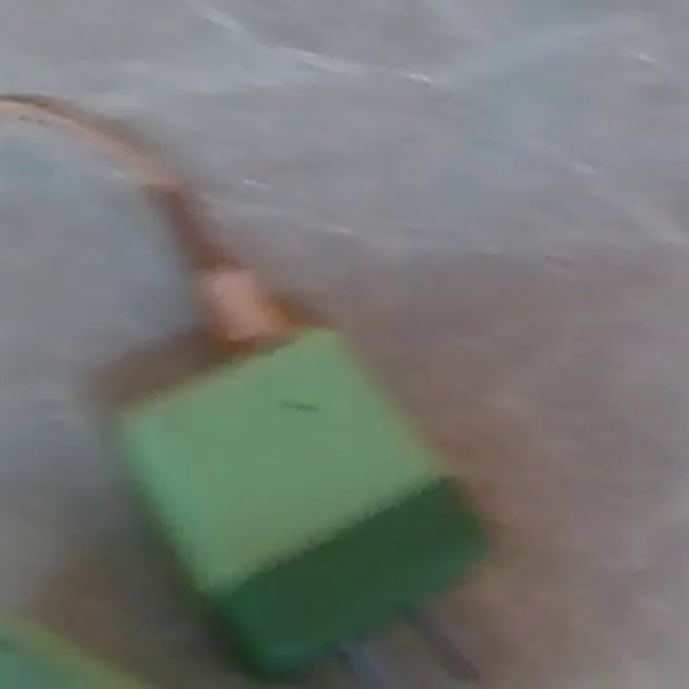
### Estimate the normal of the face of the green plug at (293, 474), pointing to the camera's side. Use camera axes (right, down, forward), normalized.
[0.07, -0.44, -0.90]

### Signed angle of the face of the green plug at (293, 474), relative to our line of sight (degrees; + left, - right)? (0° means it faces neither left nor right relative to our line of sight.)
-2

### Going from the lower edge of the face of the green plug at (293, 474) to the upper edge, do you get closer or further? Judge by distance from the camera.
further

